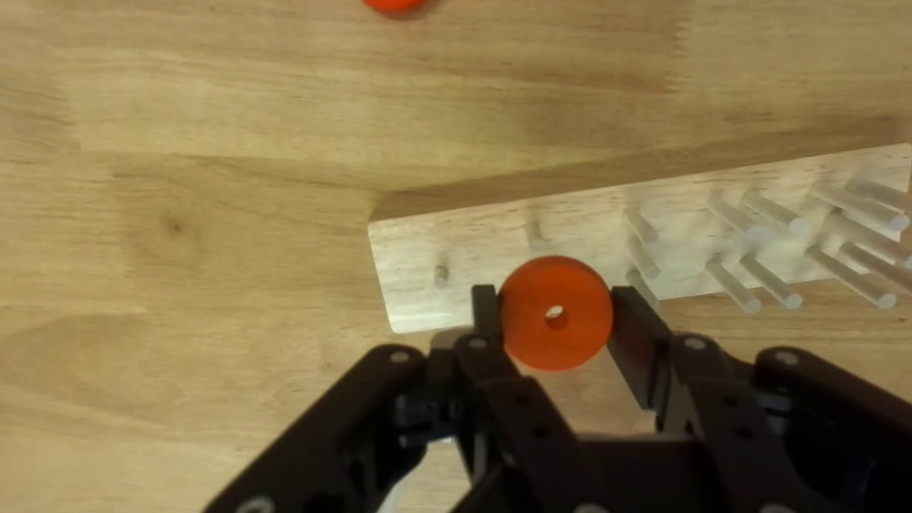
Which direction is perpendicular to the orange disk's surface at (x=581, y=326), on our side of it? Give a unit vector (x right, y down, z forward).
x=-0.02, y=0.11, z=-0.99
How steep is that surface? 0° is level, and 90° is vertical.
15°
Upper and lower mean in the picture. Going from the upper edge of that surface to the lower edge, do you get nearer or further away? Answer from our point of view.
further away
